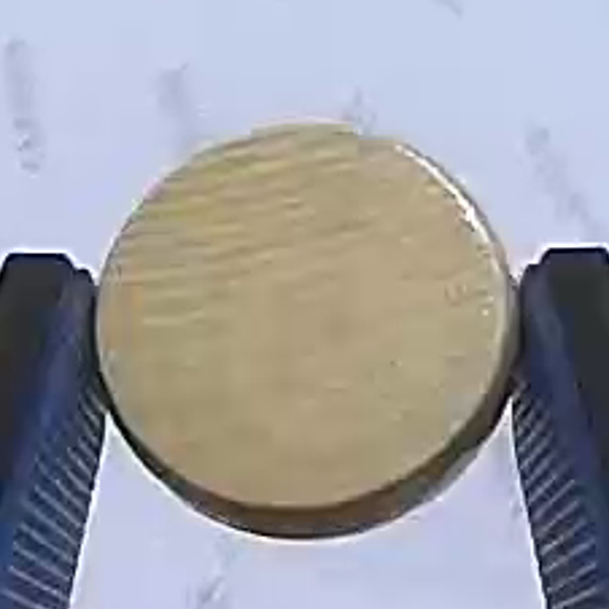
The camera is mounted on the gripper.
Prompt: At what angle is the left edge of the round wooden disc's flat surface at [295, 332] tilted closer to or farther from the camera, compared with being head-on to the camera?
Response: 7 degrees farther from the camera.

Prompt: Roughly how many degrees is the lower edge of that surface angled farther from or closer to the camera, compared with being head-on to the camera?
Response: 18 degrees closer to the camera.

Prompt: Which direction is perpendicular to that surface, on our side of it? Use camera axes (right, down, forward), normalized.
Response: (-0.10, -0.33, -0.94)

